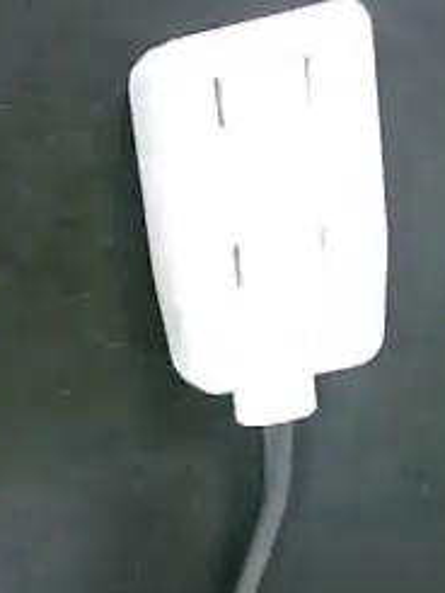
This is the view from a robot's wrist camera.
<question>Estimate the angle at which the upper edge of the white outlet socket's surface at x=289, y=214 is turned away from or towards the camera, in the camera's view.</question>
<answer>4° towards the camera.</answer>
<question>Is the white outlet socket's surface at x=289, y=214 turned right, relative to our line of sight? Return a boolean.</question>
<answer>True</answer>
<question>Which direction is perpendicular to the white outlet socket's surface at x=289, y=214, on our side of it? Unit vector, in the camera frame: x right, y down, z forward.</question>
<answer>[0.22, 0.13, -0.97]</answer>
